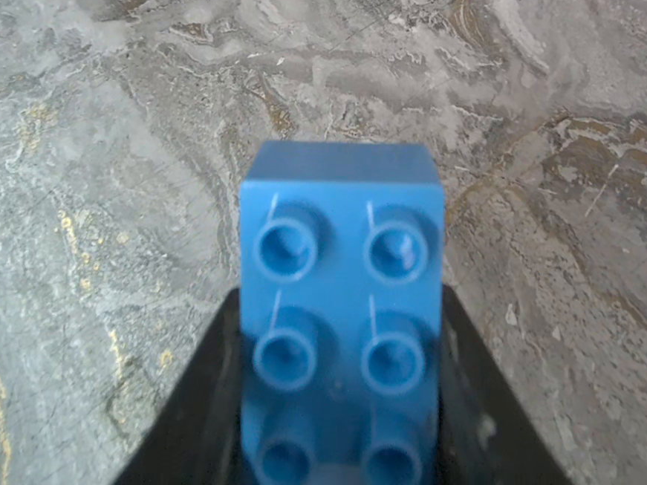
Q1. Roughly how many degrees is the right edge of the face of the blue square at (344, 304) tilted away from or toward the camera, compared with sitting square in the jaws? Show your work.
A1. Normal (right, down, forward): [0.00, 0.34, -0.94]
Line between the fingertips: [1.00, 0.02, -0.04]
Result: Away by 3°.

